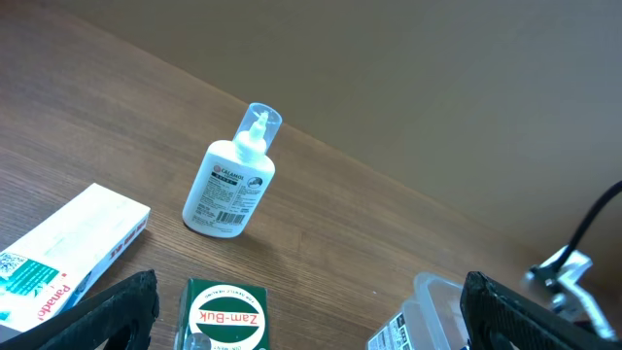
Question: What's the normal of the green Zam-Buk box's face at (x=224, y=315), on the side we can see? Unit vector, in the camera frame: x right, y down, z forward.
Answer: (0.42, -0.75, -0.51)

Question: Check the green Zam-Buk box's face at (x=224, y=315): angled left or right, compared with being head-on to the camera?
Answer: right

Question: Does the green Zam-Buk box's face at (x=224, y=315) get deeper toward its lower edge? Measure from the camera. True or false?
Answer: false

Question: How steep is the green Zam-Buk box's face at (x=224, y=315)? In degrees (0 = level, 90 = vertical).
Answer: 4 degrees

